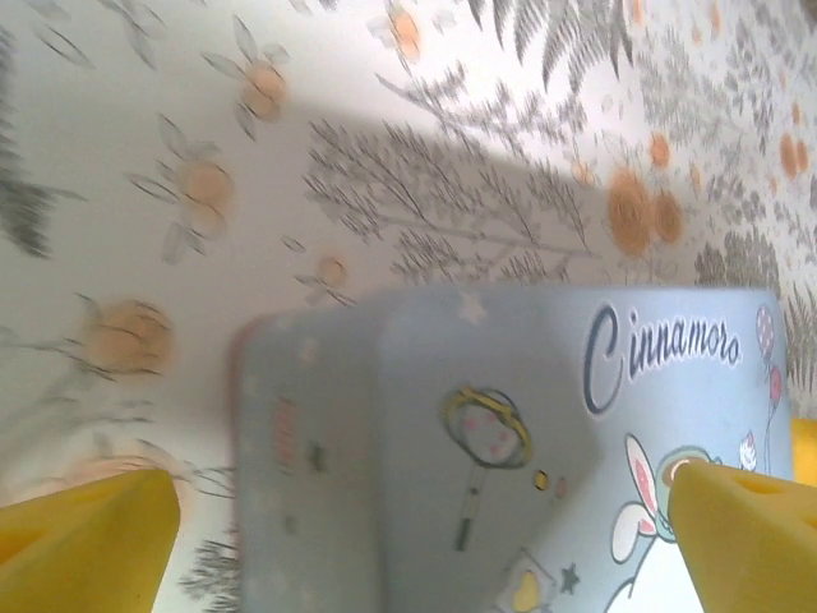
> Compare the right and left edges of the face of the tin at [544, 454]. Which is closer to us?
The left edge
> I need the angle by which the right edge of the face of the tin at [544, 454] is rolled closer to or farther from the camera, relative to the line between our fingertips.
Farther from the camera by 38 degrees
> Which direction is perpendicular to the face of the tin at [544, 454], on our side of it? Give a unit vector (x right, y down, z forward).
(0.60, -0.05, -0.80)
